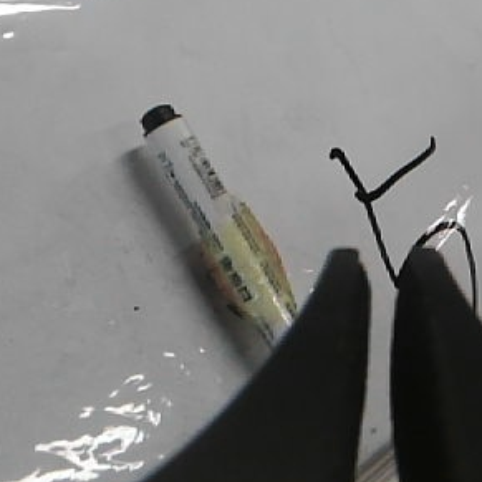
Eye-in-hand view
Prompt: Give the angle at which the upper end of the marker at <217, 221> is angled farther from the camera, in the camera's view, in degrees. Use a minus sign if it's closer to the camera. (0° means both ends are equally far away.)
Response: -2

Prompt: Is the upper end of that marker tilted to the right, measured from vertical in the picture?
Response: No.

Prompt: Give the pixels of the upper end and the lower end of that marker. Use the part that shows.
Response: <152, 108> and <283, 336>

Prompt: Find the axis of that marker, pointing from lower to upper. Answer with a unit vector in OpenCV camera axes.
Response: [-0.51, -0.86, -0.07]

